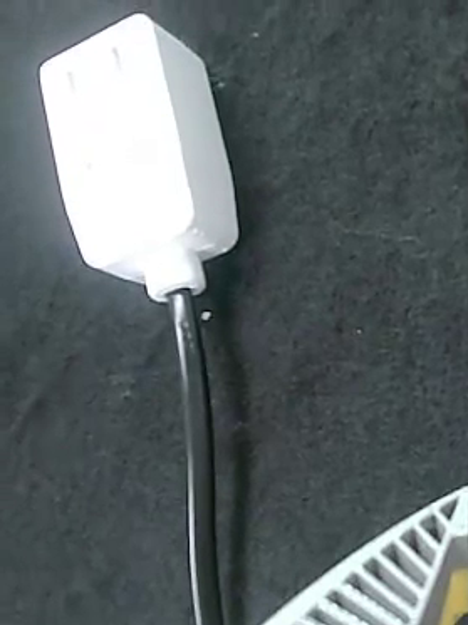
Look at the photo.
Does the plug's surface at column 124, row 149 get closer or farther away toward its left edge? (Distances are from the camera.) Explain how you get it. Normal (right, down, forward): x=-0.51, y=-0.14, z=-0.85
Result: farther away
